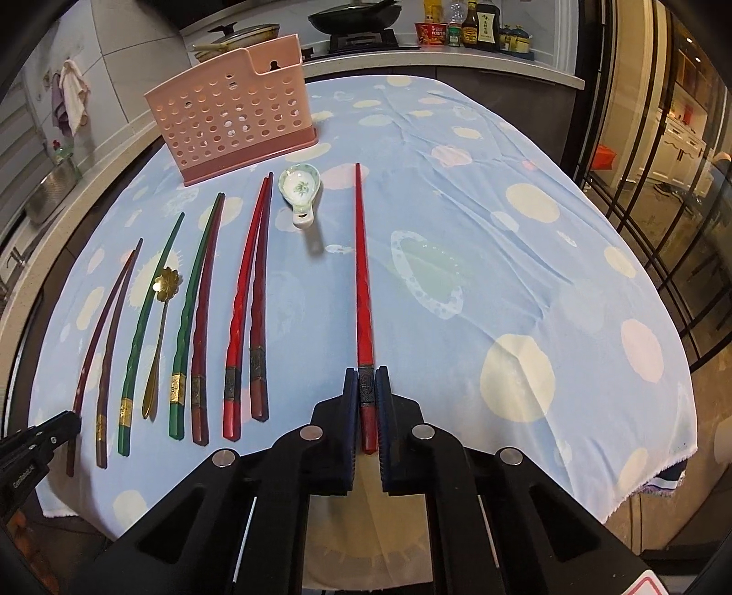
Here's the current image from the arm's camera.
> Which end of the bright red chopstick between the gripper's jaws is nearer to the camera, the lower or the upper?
the lower end
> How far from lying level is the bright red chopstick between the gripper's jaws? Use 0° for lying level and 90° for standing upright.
3 degrees
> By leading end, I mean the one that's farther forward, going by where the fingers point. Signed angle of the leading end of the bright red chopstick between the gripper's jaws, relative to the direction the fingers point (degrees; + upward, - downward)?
39
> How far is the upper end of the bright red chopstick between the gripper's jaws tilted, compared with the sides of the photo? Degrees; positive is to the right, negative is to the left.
-2
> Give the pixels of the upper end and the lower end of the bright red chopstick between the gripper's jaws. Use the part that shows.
(358, 163) and (370, 454)
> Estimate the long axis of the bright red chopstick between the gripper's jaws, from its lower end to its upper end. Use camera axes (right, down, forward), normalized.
x=-0.04, y=-0.79, z=0.62
